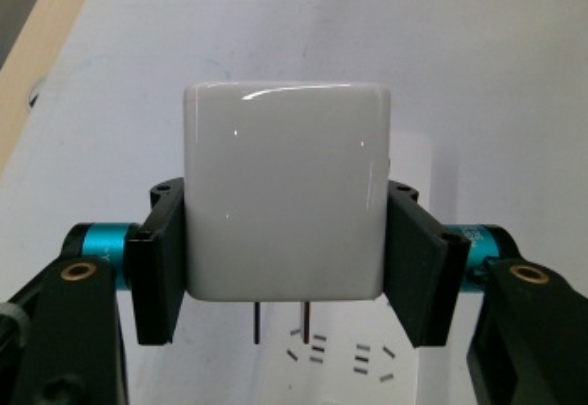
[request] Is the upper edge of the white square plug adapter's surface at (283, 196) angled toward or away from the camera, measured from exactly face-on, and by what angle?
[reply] Toward by 6 deg
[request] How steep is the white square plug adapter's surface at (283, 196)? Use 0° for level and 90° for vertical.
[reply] 29 deg
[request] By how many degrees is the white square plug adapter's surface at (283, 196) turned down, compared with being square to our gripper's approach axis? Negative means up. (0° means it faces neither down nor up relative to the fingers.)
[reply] -11
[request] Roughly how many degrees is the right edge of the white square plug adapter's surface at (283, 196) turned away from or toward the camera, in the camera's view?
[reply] Away by 5 deg
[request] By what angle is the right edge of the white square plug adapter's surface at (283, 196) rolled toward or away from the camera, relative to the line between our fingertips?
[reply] 0 deg
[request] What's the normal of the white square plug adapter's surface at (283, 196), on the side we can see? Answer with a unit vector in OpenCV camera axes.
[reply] (0.12, 0.11, -0.99)
